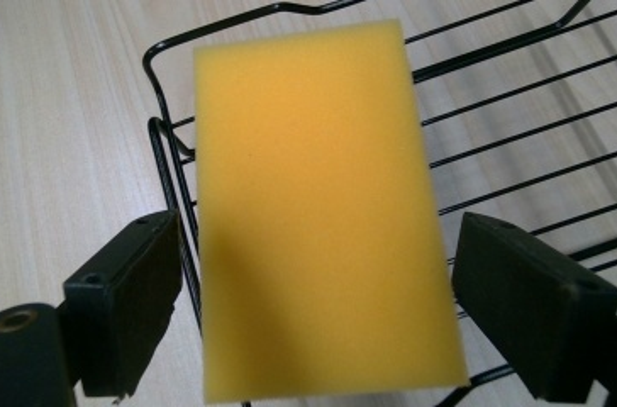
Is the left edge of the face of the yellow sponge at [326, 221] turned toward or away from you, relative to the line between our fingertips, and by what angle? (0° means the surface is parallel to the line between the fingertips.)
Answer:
6 deg away.
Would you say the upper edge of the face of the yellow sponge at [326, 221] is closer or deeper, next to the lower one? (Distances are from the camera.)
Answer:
Deeper.
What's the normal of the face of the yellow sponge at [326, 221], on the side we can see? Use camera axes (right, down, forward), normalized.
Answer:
[-0.02, -0.22, -0.97]
